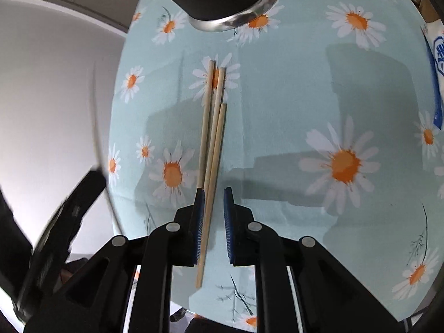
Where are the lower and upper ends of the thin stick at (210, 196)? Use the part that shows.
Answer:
(197, 288) and (223, 103)
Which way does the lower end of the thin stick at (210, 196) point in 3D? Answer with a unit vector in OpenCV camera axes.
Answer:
(-0.14, 0.98, 0.12)
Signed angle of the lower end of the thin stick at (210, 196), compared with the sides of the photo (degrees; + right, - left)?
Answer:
-8
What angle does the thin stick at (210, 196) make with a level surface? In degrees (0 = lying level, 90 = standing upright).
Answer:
1°
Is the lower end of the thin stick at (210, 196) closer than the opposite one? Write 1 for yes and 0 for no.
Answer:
0
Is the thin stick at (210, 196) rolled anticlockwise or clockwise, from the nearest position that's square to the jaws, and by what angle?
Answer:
8° clockwise
